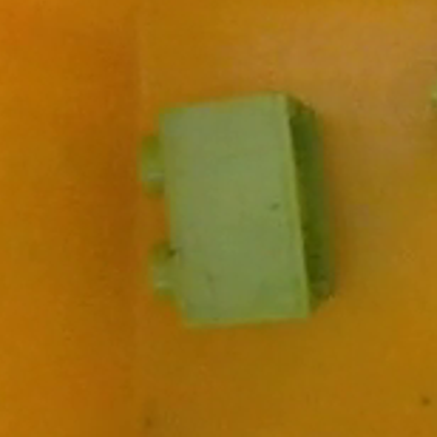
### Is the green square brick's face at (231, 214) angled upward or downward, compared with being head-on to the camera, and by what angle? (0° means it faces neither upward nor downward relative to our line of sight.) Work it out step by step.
Normal (right, down, forward): x=-0.21, y=0.00, z=-0.98
Result: 0 degrees.

